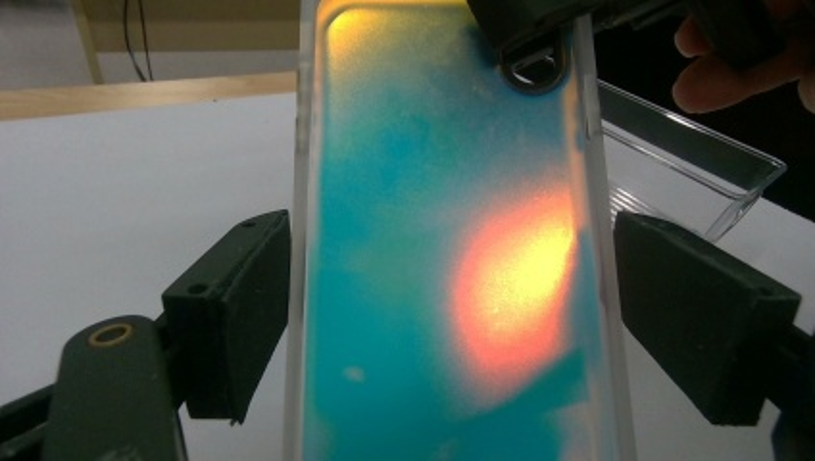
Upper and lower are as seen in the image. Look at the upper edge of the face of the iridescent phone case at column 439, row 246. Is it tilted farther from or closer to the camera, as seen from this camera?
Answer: Farther.
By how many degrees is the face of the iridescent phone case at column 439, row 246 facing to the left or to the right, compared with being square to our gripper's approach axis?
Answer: Left by 1°.
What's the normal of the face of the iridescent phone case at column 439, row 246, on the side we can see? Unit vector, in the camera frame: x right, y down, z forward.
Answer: [-0.02, -0.24, -0.97]
